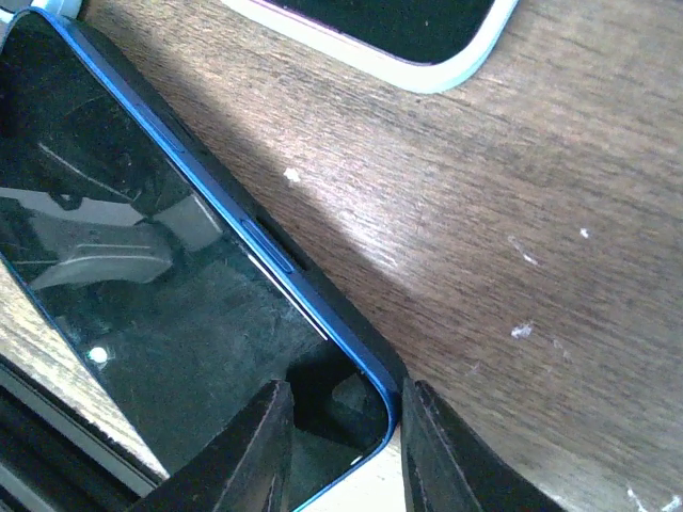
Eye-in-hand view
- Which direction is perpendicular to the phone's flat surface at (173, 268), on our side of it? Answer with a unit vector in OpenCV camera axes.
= x=-0.34, y=0.13, z=-0.93
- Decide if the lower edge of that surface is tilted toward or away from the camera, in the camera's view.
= Away.
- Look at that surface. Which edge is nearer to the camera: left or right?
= Right.
